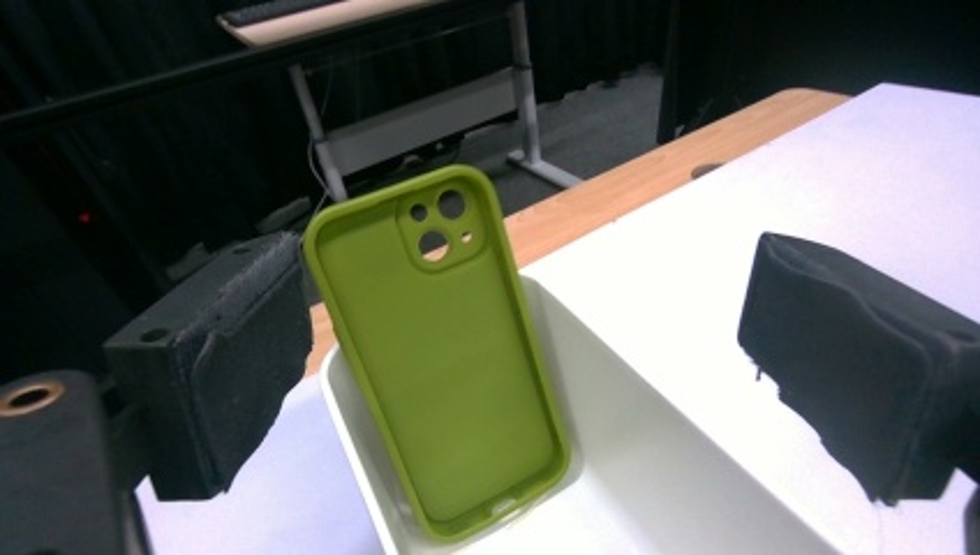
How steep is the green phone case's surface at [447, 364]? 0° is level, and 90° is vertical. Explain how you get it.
Normal (right, down, forward): [0.33, 0.13, -0.94]
Up: [-0.14, -0.79, -0.60]
Result: 66°
